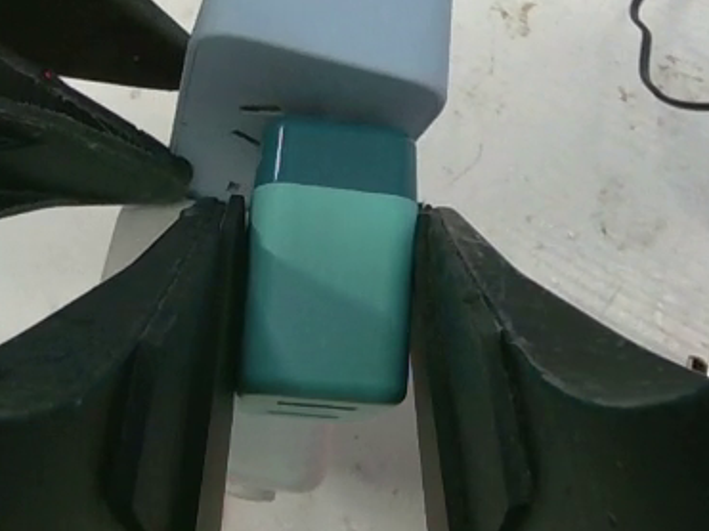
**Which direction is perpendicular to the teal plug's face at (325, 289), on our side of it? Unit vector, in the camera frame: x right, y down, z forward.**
(0.16, -0.22, -0.96)

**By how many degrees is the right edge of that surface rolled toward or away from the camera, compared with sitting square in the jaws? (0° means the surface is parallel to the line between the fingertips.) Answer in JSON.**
{"direction": "away", "degrees": 8}

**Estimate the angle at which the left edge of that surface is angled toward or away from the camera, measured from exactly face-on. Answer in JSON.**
{"direction": "toward", "degrees": 7}

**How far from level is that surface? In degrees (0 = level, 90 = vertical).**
38°

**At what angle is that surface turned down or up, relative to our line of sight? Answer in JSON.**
{"direction": "up", "degrees": 11}

